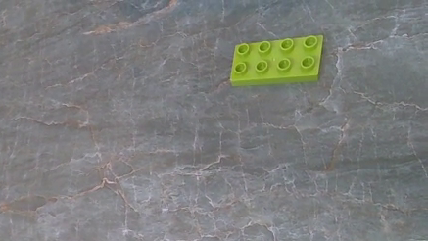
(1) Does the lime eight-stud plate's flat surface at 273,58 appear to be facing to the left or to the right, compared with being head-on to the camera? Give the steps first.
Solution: Normal (right, down, forward): [-0.25, -0.43, -0.87]
Result: Left.
